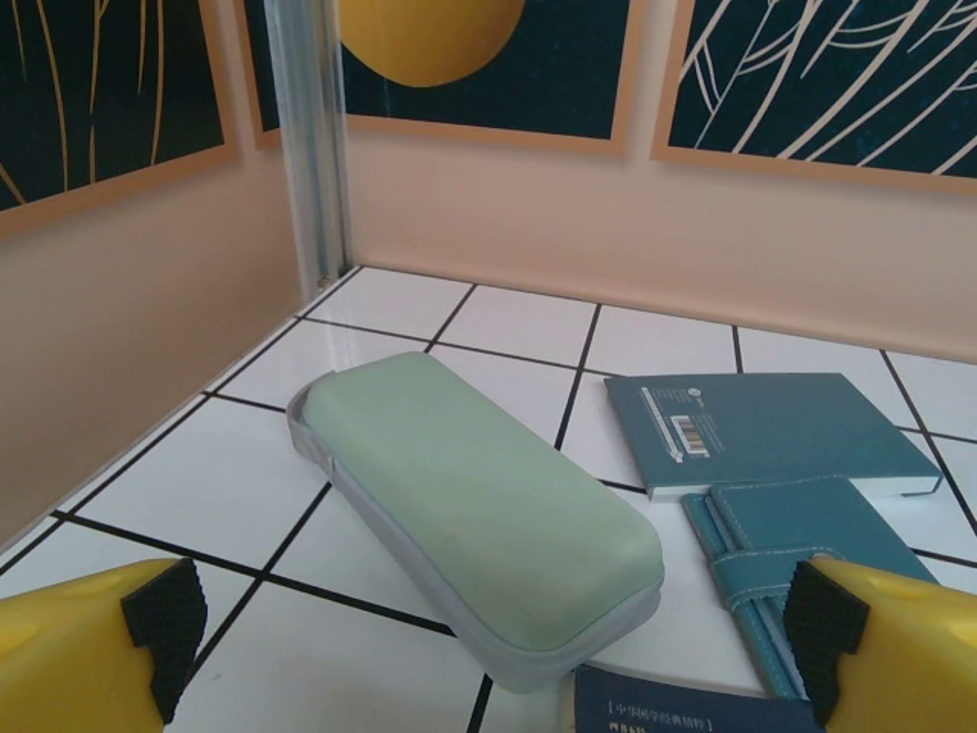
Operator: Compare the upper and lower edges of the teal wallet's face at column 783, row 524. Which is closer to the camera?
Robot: Lower.
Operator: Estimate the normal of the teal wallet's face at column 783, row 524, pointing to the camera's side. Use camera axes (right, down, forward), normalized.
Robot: x=0.01, y=-0.88, z=-0.48
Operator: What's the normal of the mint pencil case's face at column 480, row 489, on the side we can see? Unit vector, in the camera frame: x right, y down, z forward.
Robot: x=0.08, y=-0.85, z=-0.53
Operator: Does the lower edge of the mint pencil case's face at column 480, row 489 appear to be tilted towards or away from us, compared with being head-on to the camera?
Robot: Towards.
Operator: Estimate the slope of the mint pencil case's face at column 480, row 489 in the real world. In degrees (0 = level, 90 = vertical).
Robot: 3°.
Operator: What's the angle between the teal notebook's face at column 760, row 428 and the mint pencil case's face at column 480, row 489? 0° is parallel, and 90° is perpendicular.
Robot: 3°.
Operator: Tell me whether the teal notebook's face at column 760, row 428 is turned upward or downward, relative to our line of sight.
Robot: Up.
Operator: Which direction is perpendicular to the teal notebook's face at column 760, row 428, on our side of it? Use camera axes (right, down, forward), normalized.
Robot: x=0.02, y=-0.85, z=-0.53
